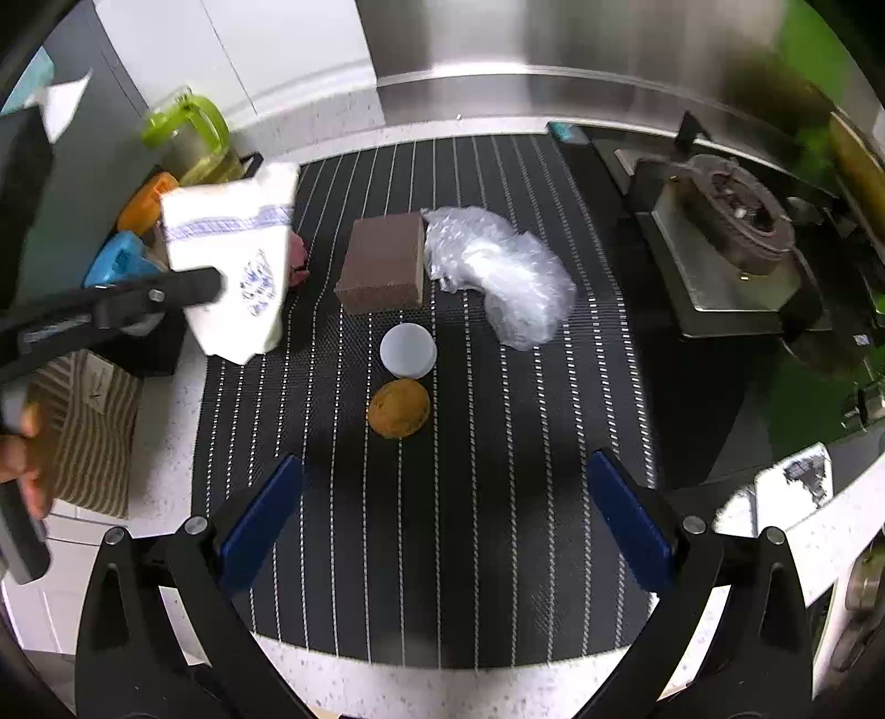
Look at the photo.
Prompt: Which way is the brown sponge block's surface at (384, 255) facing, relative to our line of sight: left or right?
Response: Left.

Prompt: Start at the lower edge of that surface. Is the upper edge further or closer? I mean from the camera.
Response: Further.

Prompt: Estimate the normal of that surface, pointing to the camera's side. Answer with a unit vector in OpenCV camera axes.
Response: (-0.12, -0.48, -0.87)

